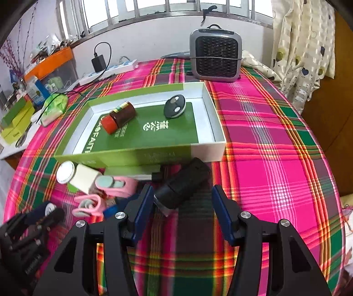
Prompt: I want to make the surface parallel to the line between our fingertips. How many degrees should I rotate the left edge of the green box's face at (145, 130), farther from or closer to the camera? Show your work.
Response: Normal (right, down, forward): (-0.09, -0.62, -0.78)
Line between the fingertips: (1.00, 0.00, -0.03)
Result: turn it closer to the camera by 4°

